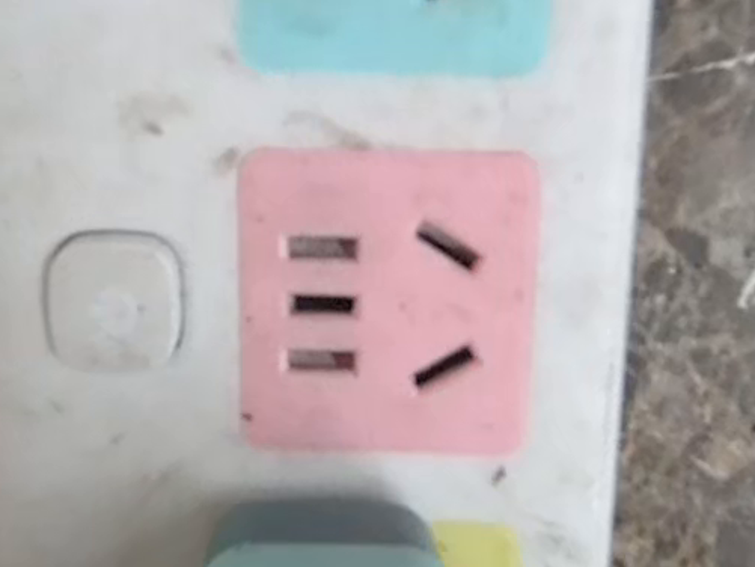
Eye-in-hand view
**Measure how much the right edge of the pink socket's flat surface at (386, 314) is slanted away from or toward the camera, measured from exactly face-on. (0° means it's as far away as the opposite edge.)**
2 deg away from the camera.

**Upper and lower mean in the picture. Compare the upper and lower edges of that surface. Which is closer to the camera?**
The upper edge.

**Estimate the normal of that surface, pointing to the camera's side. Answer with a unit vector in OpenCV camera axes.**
(0.03, 0.25, -0.97)

